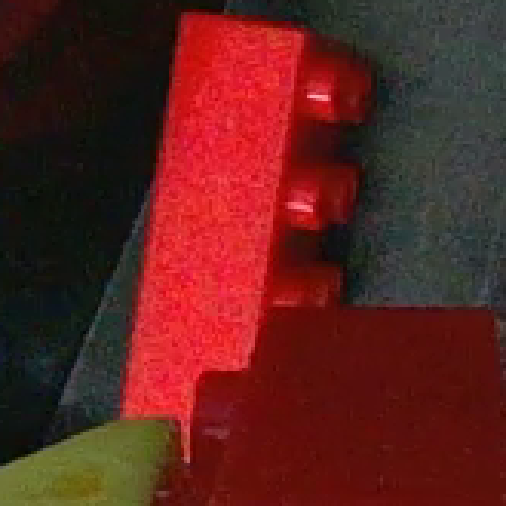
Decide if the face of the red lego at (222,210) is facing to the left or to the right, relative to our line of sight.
Left.
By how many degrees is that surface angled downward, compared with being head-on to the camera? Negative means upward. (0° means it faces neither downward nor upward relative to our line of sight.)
3
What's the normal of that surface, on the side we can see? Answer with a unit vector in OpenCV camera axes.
(-0.32, 0.08, -0.94)
